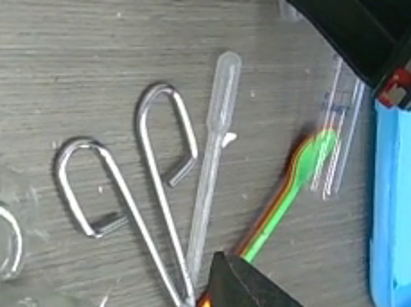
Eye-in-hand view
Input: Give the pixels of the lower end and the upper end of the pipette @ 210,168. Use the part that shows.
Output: 189,283 and 231,52
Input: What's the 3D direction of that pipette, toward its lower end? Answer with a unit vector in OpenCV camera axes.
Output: [-0.17, 0.98, 0.13]
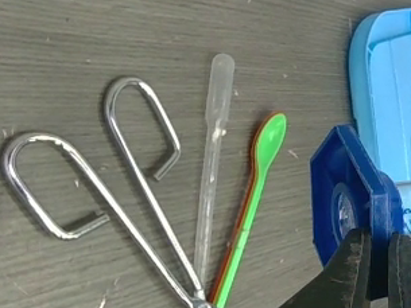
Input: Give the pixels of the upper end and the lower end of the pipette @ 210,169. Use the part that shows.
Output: 224,54 and 197,285
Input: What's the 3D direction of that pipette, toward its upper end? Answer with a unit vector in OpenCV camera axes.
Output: [0.12, -0.99, 0.04]
